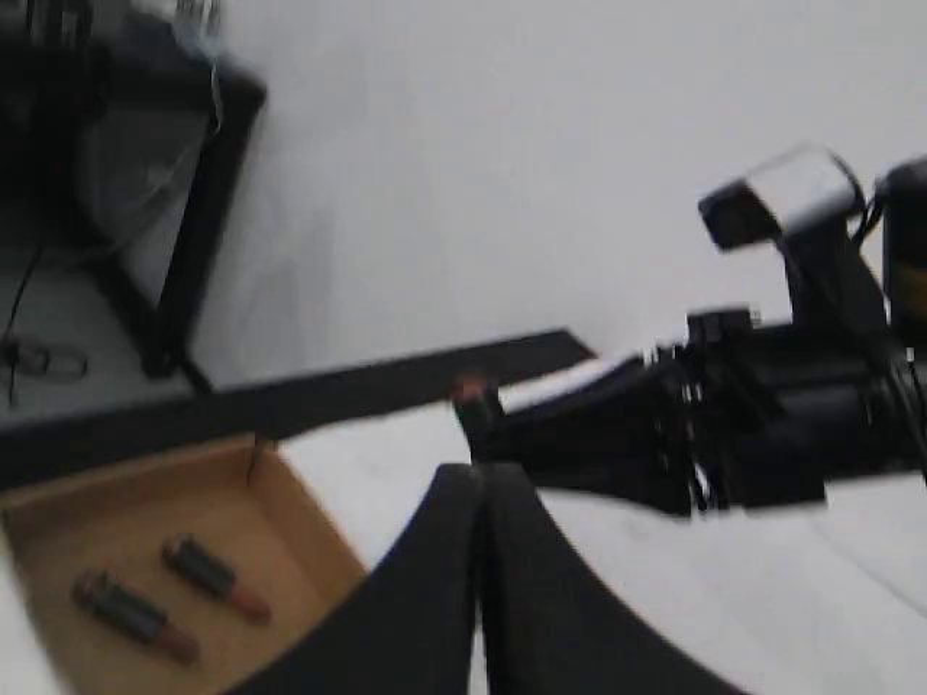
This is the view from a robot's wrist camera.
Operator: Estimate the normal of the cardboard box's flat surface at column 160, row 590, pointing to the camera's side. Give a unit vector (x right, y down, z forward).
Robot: (0.39, -0.79, -0.47)
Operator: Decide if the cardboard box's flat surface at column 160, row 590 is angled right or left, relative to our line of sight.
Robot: right
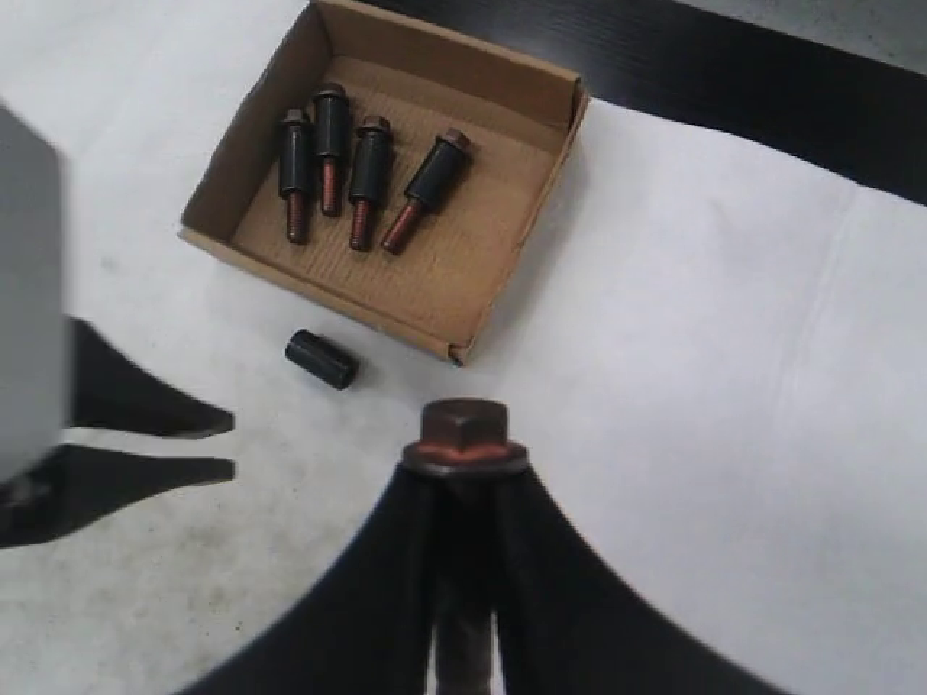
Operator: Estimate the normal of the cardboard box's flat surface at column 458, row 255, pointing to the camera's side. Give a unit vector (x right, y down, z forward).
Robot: (-0.10, -0.22, -0.97)
